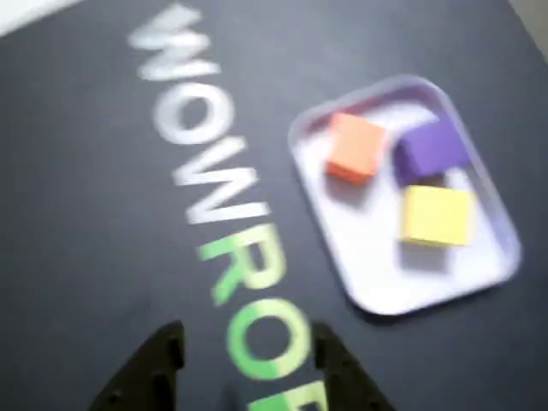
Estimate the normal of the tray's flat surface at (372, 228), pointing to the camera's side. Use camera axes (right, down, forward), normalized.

x=-0.07, y=-0.15, z=-0.99

